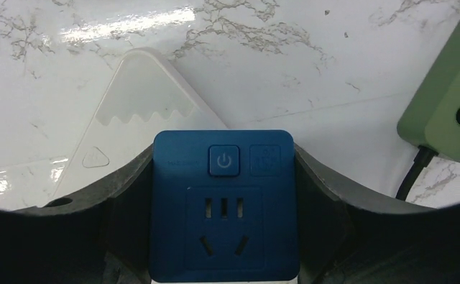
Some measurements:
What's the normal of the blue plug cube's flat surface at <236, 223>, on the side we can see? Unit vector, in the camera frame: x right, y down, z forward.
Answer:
x=0.02, y=-0.19, z=-0.98
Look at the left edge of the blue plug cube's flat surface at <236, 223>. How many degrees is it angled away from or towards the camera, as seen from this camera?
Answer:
2° towards
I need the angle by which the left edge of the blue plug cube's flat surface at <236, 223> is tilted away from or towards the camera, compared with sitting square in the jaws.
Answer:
1° towards
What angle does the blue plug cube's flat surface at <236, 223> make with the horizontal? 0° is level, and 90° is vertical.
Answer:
22°
